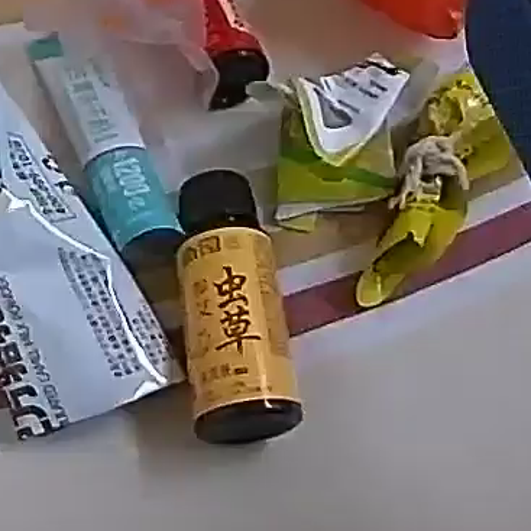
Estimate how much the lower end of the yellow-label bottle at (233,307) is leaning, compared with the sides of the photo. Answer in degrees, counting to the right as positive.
8
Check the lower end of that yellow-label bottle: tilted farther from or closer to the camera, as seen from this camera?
Closer.
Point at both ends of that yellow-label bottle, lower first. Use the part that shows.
(251,442) and (214,170)
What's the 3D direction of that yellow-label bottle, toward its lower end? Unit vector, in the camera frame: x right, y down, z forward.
(0.15, 0.85, -0.51)
